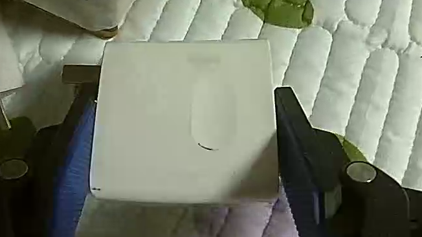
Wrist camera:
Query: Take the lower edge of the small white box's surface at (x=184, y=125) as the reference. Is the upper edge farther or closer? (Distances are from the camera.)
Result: farther
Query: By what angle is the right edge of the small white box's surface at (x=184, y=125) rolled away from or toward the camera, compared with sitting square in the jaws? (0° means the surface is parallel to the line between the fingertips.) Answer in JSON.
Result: {"direction": "toward", "degrees": 5}
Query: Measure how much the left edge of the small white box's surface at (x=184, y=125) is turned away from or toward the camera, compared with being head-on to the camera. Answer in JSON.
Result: {"direction": "away", "degrees": 5}
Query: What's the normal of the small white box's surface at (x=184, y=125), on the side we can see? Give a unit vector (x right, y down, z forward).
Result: (-0.03, -0.24, -0.97)
